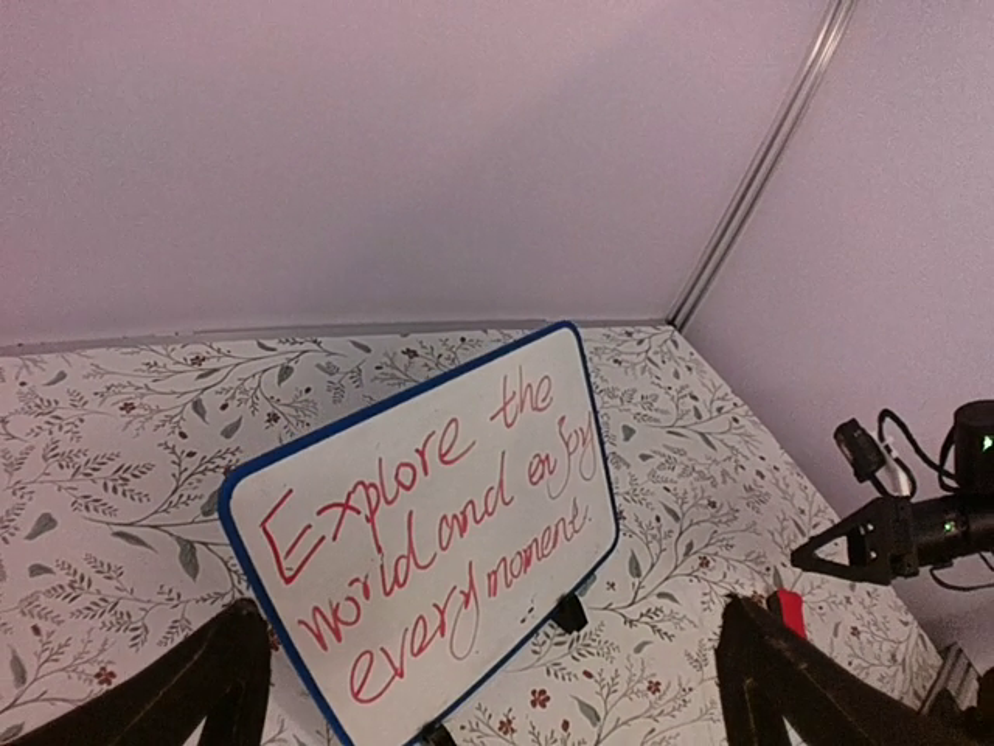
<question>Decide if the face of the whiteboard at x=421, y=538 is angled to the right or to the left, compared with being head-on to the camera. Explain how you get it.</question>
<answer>Normal (right, down, forward): [0.73, -0.04, -0.69]
Result: To the right.</answer>
